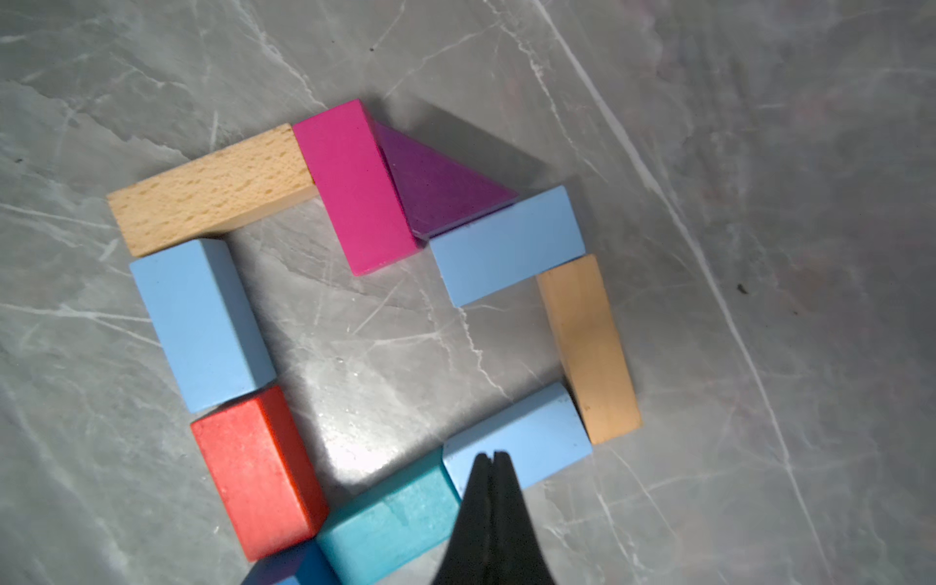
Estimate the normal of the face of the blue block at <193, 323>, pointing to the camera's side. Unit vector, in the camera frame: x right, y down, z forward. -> (0.06, 0.06, -1.00)
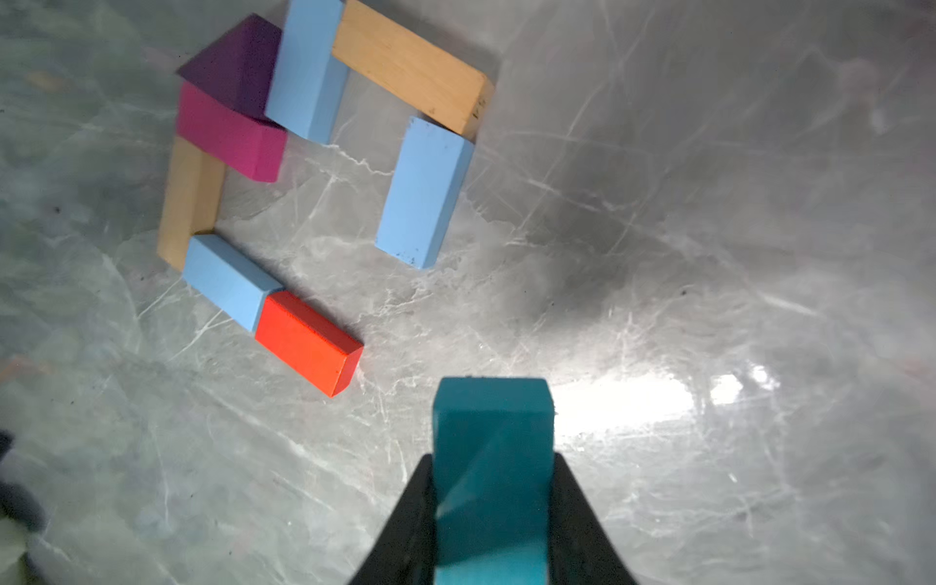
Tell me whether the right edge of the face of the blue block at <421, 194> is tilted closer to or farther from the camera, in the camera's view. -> Closer.
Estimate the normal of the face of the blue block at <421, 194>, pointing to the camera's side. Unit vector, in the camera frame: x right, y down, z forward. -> (-0.31, 0.20, -0.93)
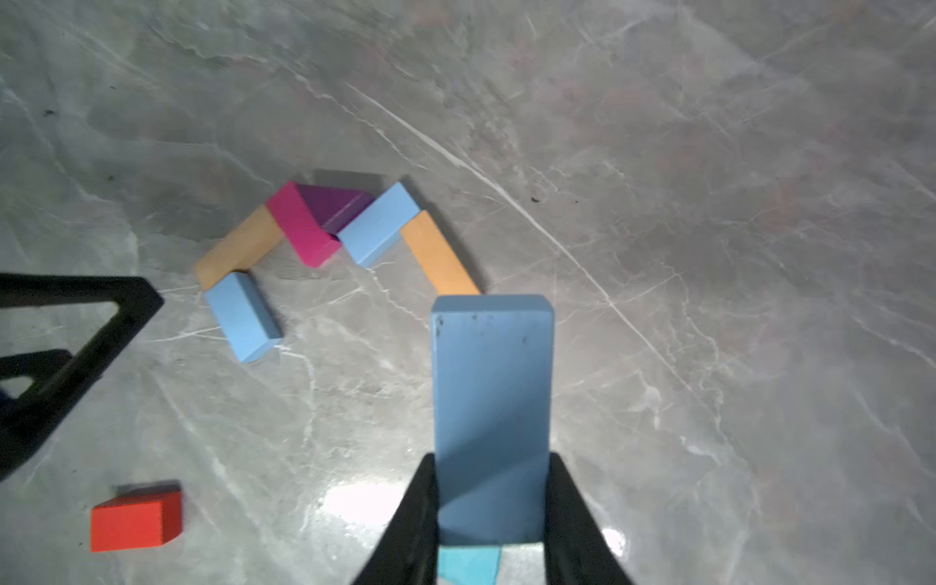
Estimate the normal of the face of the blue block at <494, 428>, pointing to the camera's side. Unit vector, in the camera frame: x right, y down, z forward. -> (-0.02, 0.20, -0.98)
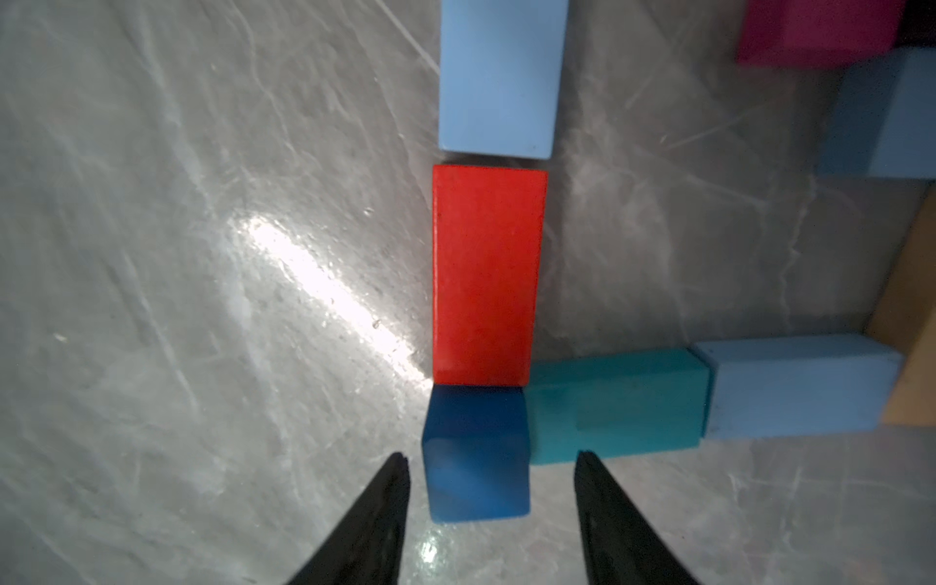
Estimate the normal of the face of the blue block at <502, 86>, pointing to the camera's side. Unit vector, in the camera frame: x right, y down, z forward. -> (0.05, 0.33, -0.94)
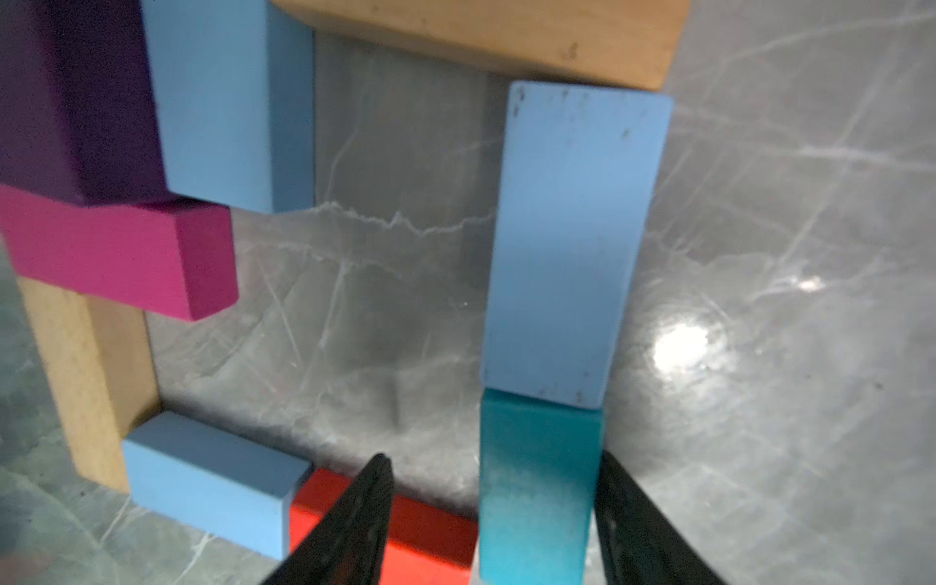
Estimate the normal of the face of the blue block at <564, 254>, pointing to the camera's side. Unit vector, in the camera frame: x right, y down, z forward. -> (-0.22, 0.30, -0.93)
